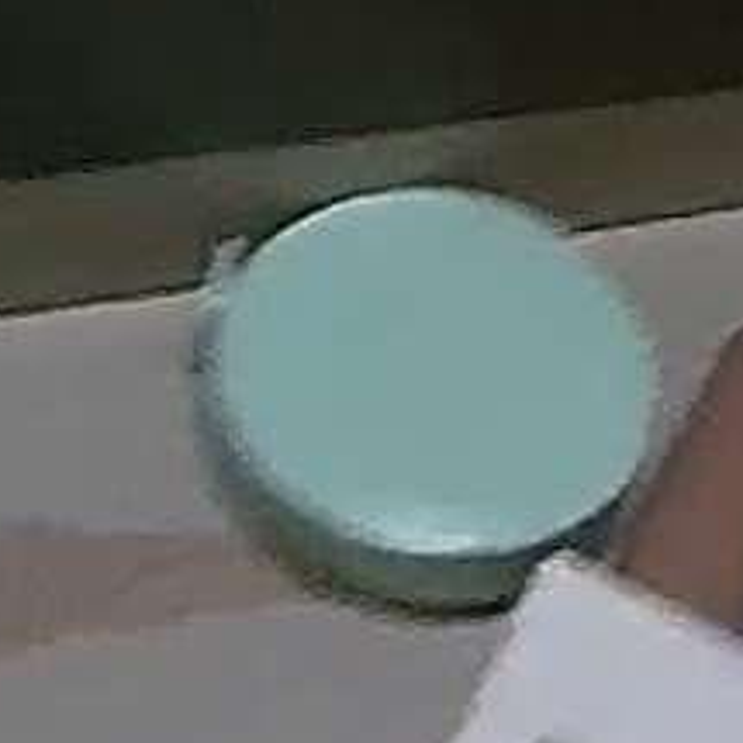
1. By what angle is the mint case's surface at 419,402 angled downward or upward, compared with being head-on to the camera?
33 degrees up
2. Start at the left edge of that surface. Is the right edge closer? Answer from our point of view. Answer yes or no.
No
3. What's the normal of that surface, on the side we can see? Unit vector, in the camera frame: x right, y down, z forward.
x=0.14, y=-0.55, z=-0.83
